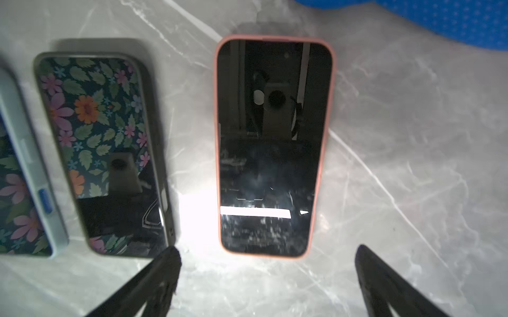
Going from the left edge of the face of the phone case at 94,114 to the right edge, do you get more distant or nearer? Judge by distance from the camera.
Nearer.
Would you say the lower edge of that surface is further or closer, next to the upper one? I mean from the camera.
Further.
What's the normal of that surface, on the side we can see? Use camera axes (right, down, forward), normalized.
[-0.09, 0.32, -0.94]
